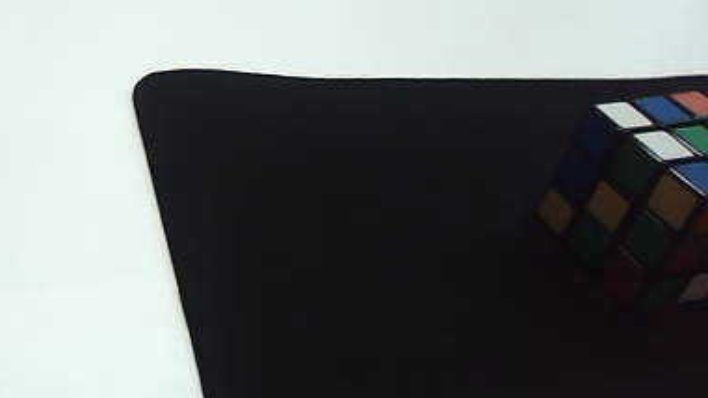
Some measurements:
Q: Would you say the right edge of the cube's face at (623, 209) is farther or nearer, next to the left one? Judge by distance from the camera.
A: nearer
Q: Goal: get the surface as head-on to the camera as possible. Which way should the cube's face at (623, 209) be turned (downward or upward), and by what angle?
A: turn it 11 degrees up
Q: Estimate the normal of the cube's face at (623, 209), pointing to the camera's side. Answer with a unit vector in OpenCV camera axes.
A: x=-0.83, y=0.14, z=-0.53
